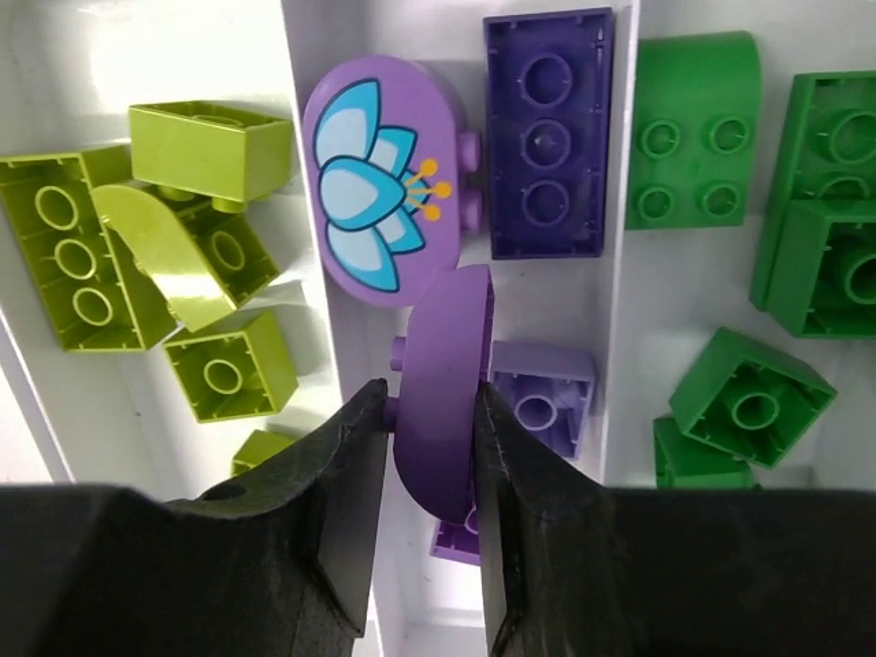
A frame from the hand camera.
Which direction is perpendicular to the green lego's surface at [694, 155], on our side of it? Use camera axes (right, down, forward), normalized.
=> x=-0.13, y=0.38, z=-0.92
